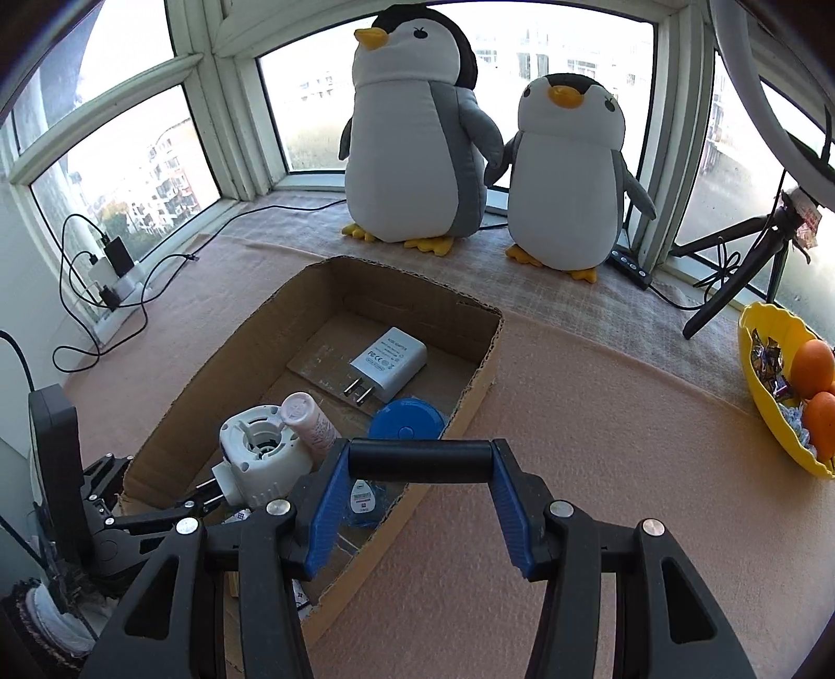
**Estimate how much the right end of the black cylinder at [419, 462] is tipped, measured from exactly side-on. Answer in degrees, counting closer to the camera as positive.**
1

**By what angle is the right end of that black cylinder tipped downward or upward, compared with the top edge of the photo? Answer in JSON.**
{"direction": "down", "degrees": 2}

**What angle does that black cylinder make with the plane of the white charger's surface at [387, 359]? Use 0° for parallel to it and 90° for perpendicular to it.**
4 degrees

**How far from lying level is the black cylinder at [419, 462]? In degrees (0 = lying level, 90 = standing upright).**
5 degrees

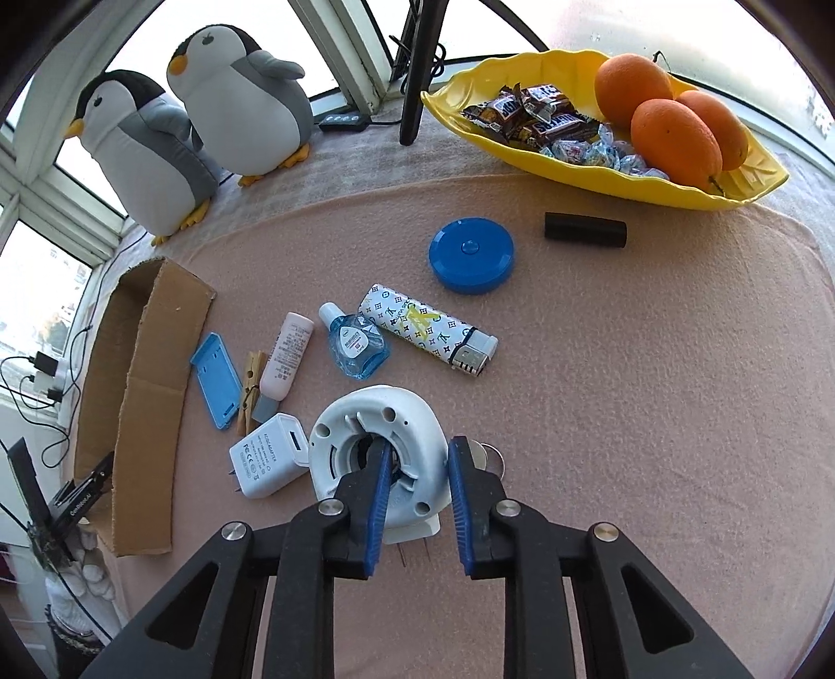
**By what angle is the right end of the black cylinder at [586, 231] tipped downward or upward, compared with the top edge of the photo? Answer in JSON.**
{"direction": "down", "degrees": 7}

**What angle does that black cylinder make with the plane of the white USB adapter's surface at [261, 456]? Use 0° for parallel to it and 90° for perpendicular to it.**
4 degrees

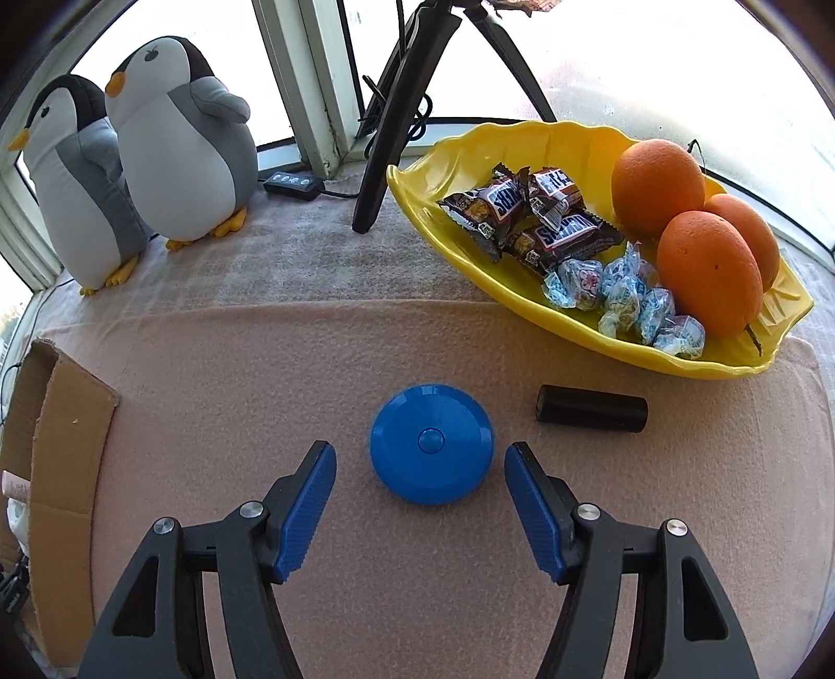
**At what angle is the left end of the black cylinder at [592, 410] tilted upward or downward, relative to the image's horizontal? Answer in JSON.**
{"direction": "up", "degrees": 7}

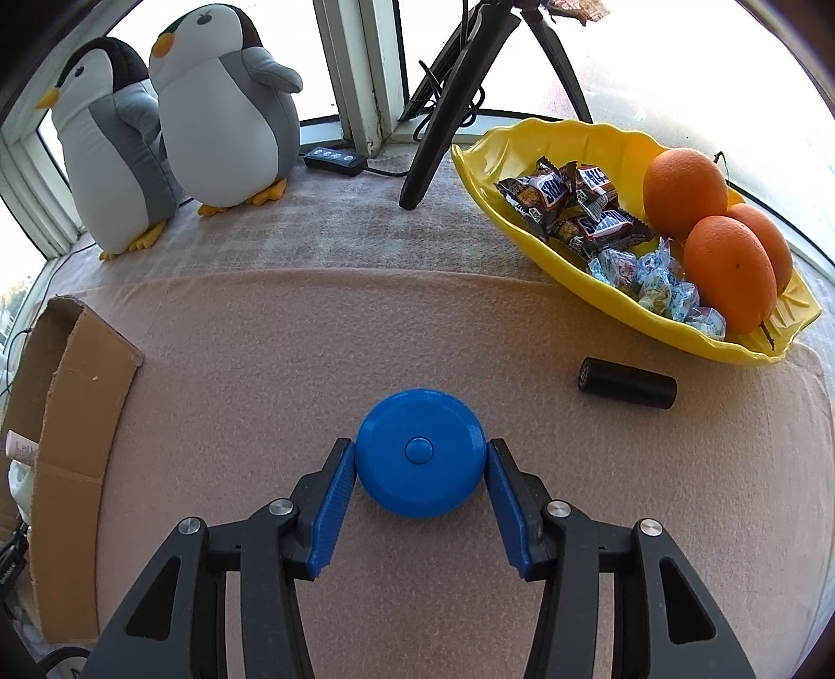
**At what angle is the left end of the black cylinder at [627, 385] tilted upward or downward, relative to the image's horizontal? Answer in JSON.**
{"direction": "up", "degrees": 16}

